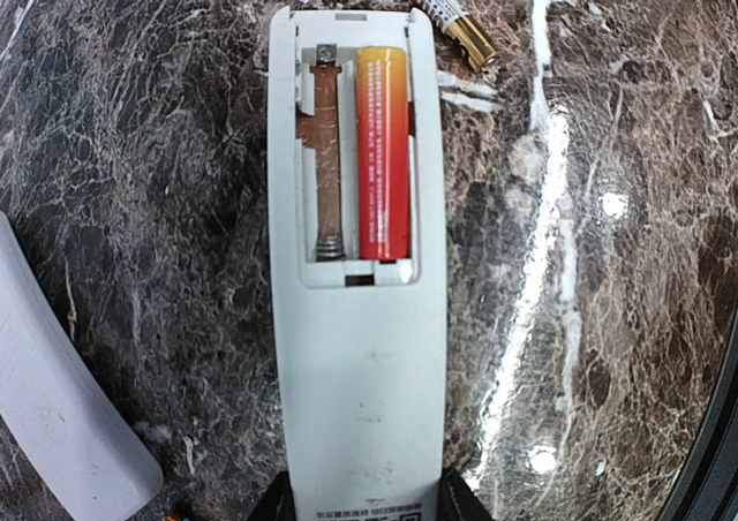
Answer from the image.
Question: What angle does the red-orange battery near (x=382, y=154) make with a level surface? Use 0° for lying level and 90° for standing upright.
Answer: 7 degrees

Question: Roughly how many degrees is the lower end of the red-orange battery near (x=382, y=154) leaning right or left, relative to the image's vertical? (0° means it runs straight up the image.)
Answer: right by 1 degree

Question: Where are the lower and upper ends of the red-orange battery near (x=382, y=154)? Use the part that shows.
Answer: (x=383, y=261) and (x=380, y=47)

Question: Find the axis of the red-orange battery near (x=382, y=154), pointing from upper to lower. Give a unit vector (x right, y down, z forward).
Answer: (0.01, 0.99, 0.14)

